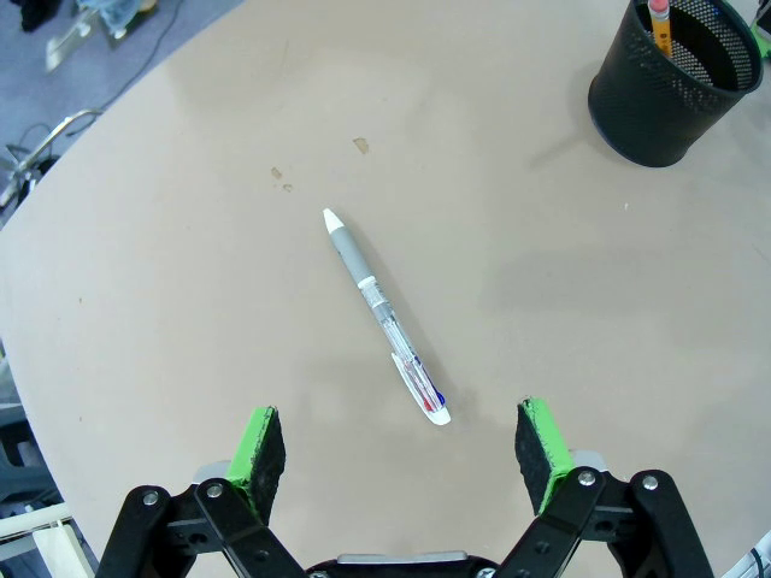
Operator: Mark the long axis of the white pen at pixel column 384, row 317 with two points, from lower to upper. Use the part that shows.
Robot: column 443, row 426 and column 326, row 208
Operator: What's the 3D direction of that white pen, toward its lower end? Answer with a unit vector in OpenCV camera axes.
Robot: (0.47, 0.87, -0.15)
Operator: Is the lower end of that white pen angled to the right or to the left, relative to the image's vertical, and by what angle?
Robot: to the right by 28 deg
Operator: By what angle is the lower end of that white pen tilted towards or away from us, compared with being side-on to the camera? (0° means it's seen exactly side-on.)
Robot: towards us by 6 deg
